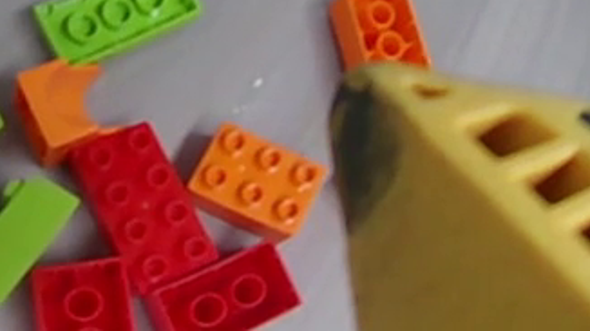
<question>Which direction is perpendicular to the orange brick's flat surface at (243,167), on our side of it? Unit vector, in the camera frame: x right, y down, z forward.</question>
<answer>(0.34, -0.26, -0.90)</answer>
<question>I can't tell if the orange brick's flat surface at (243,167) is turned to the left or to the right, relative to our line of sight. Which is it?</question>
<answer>Right</answer>
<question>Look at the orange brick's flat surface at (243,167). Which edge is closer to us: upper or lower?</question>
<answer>Lower</answer>
